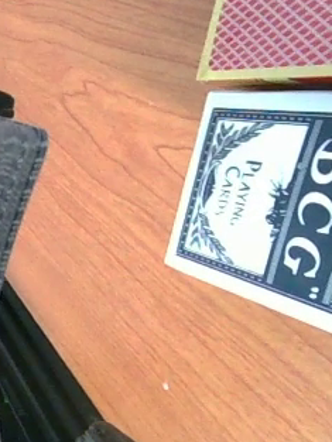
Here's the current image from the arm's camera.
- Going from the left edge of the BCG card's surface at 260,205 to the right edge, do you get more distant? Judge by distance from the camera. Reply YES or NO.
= NO
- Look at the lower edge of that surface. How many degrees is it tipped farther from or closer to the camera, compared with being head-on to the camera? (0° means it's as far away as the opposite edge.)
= 6 degrees closer
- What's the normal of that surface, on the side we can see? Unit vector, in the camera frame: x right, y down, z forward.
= [-0.74, -0.07, -0.67]
